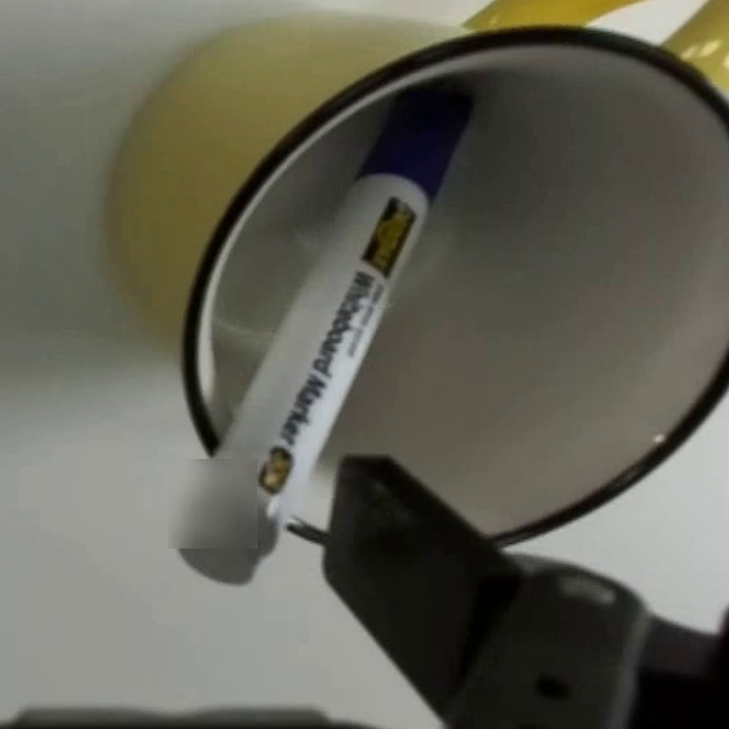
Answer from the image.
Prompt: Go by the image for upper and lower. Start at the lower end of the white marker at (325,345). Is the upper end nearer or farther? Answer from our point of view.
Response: Farther

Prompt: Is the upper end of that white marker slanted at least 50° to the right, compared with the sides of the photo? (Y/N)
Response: N

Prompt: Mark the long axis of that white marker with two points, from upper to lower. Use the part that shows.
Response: (450,90) and (211,576)

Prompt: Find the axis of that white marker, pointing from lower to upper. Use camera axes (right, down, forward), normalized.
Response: (0.34, -0.80, 0.49)

